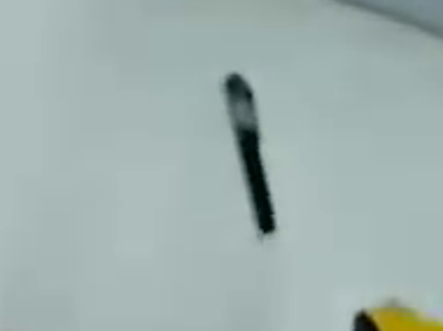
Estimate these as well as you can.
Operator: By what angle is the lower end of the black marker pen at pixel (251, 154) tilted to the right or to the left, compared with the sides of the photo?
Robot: 11 deg right
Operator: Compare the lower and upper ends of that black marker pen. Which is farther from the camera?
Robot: upper
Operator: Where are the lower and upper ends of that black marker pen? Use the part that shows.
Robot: (266, 235) and (234, 72)
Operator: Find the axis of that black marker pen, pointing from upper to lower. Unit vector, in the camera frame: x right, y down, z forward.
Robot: [0.14, 0.85, -0.51]
